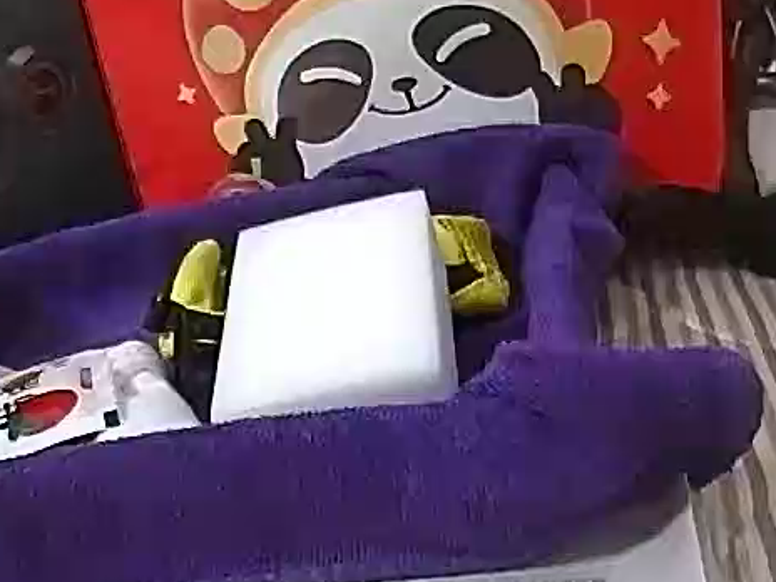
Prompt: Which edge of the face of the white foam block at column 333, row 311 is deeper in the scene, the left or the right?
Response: Left.

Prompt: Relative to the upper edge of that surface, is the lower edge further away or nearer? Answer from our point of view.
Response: Nearer.

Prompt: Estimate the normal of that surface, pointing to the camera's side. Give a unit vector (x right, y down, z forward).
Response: x=-0.23, y=-0.80, z=-0.56

